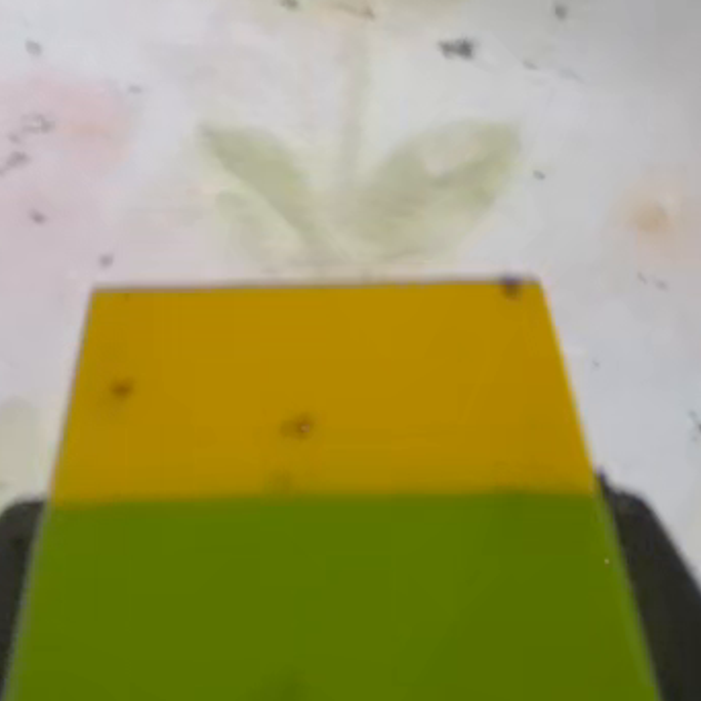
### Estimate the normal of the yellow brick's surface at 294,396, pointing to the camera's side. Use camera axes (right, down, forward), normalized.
(0.01, -0.73, -0.68)

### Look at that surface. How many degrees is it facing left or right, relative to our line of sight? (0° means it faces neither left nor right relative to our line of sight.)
1 degree left.

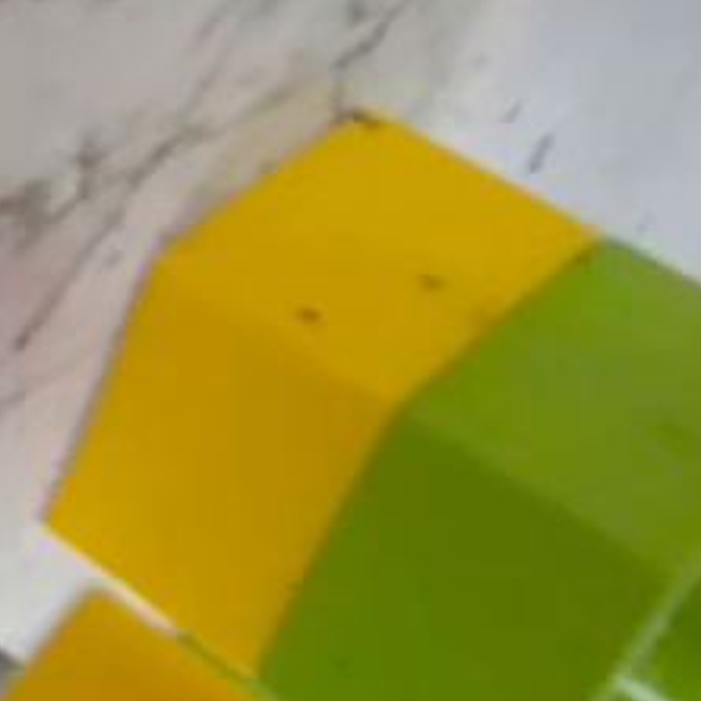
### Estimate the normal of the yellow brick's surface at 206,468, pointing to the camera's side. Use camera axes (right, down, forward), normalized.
(-0.49, 0.41, -0.77)

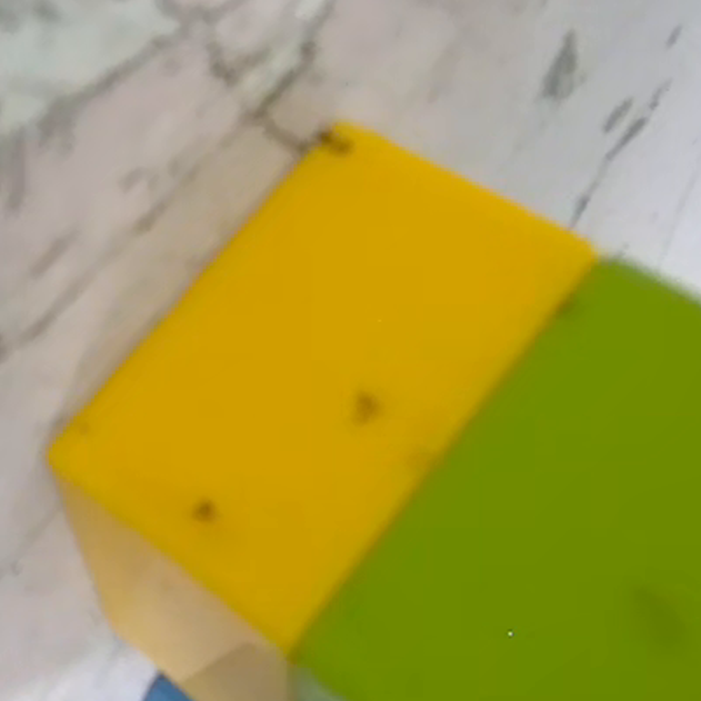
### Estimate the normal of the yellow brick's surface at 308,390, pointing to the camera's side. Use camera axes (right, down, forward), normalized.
(0.04, -0.51, -0.86)

